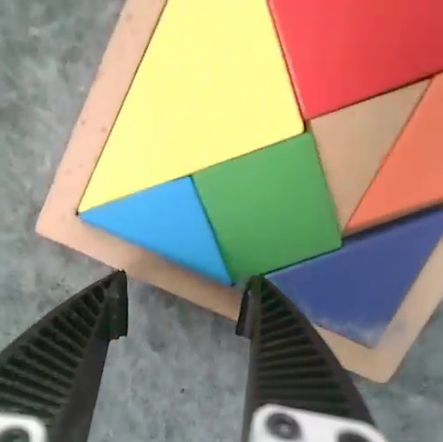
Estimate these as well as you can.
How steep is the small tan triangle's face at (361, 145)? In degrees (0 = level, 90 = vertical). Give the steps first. Normal (right, down, forward): (0.17, 0.19, -0.97)
Up: (0.16, 0.20, -0.97)
Result: 1°
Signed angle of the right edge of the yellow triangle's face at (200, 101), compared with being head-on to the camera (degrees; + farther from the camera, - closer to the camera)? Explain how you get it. Normal (right, down, forward): (0.14, 0.19, -0.97)
Result: 5
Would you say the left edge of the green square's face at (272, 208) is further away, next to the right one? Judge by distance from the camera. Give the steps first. Normal (right, down, forward): (0.15, 0.20, -0.97)
Result: No
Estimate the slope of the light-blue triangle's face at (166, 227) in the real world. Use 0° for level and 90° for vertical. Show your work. Normal (right, down, forward): (0.15, 0.19, -0.97)
Up: (0.16, 0.20, -0.97)
Result: 1°
